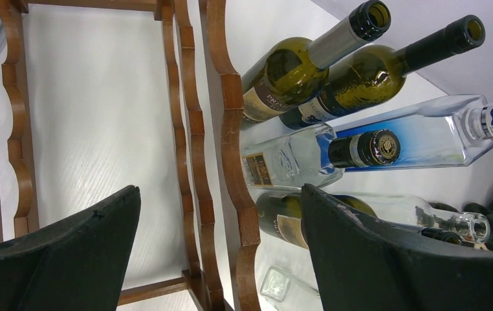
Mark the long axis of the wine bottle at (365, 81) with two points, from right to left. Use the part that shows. (480, 20) and (284, 125)
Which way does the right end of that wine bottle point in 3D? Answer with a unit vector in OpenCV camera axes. [0.48, -0.23, -0.85]
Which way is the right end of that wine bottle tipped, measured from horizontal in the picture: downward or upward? Upward.
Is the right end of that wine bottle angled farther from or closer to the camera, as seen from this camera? Closer to the camera.
